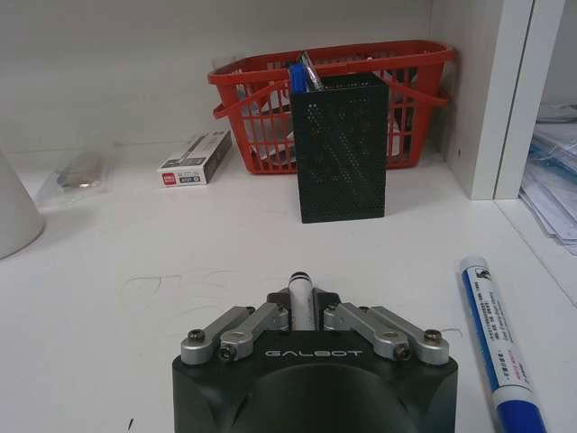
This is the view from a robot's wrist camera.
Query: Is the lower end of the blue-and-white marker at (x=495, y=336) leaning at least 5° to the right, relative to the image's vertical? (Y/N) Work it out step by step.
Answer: Ends: lower (x=525, y=432); upper (x=471, y=256)
Result: Y
